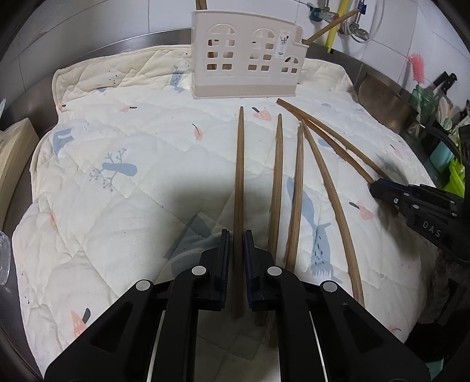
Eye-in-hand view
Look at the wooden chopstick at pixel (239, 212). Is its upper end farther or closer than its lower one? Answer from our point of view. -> farther
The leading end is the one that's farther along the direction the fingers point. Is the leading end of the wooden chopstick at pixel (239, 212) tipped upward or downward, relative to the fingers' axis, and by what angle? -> 37° up
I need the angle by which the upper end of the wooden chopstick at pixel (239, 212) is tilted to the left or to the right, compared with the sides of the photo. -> 1° right
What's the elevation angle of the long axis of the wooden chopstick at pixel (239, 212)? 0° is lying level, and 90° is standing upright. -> 1°
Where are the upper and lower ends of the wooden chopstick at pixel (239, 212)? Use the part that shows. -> (241, 106) and (236, 318)
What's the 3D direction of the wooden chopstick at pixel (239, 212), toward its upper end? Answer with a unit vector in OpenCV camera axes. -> (0.03, -0.79, 0.61)
